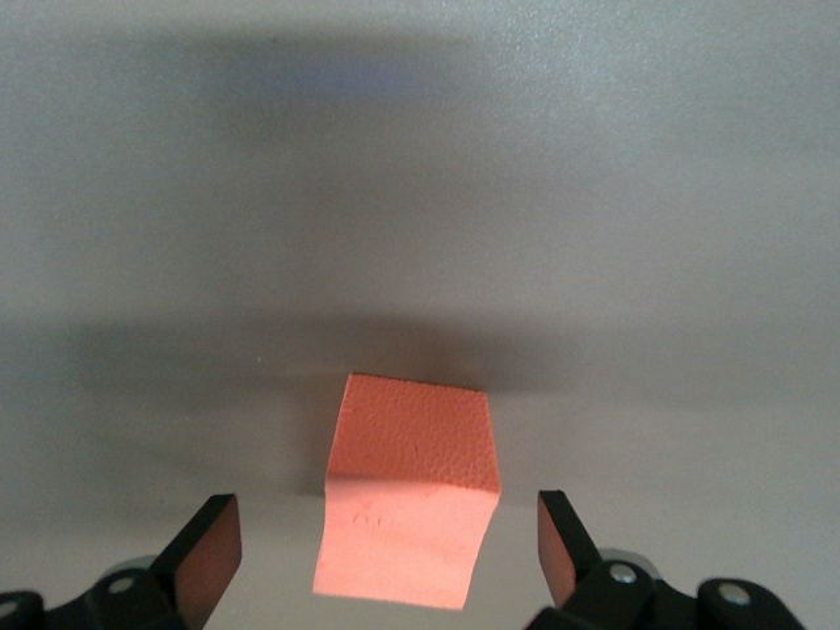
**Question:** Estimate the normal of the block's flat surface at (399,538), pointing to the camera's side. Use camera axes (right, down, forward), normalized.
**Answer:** x=-0.02, y=0.42, z=-0.91

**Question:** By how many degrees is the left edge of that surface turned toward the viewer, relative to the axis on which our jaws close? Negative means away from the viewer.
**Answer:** -1

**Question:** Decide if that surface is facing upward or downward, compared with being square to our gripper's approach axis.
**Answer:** Downward.

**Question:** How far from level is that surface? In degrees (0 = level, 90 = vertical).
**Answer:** 1°.

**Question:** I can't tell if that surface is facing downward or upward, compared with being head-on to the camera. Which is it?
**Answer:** Downward.

